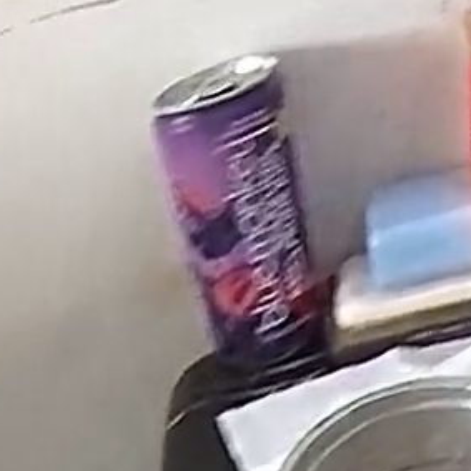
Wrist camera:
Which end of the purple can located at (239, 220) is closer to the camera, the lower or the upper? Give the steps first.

Ends: lower (283, 372); upper (203, 69)
Axis, upper to lower (right, down, forward): [0.29, 0.87, 0.40]
Result: The upper end.

